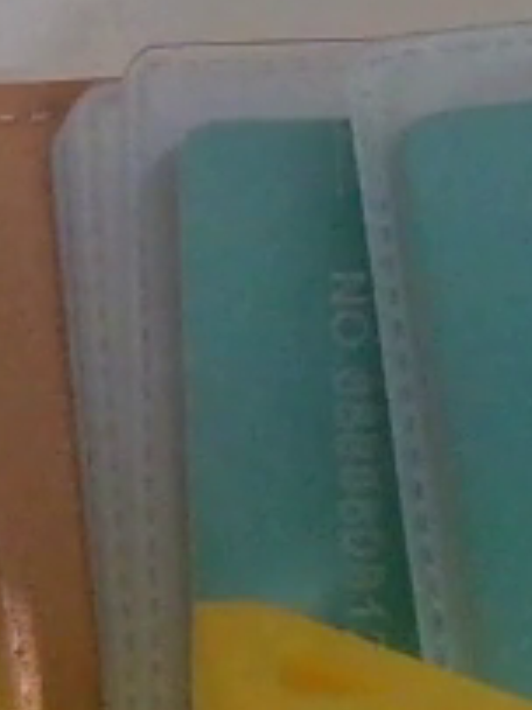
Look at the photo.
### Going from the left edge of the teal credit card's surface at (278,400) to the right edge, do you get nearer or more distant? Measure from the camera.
More distant

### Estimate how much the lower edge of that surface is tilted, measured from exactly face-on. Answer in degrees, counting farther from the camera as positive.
-6

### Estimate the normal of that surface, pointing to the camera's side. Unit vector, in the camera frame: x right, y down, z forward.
[0.21, -0.14, -0.97]

